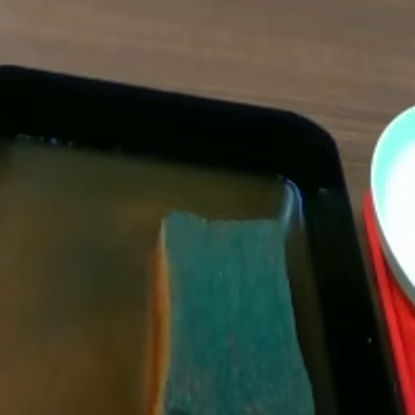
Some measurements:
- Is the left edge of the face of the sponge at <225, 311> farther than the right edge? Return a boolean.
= false
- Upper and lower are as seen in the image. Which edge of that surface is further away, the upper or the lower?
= the upper edge
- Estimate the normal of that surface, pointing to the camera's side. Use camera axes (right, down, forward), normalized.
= x=0.15, y=-0.69, z=-0.71
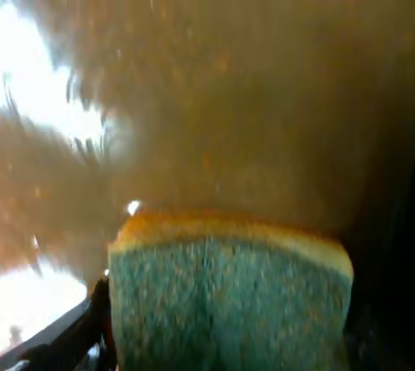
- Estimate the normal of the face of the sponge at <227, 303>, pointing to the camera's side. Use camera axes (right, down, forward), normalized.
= x=-0.03, y=0.14, z=-0.99
